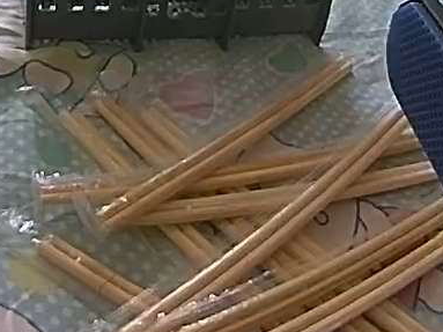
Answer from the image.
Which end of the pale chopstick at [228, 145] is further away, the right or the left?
The right end.
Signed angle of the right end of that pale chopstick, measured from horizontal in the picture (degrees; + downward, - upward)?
-32
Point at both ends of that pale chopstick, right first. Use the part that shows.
[349, 62] and [102, 219]
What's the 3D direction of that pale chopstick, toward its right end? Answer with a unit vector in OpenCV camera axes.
x=0.60, y=-0.40, z=0.69
